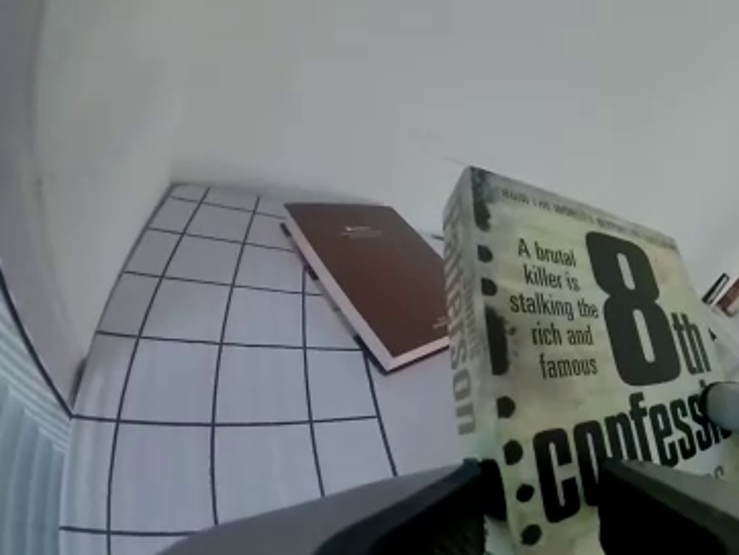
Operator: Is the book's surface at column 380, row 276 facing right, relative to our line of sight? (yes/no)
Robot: yes
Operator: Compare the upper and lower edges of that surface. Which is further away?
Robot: upper
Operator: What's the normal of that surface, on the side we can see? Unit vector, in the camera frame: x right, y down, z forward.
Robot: (0.26, -0.77, -0.59)
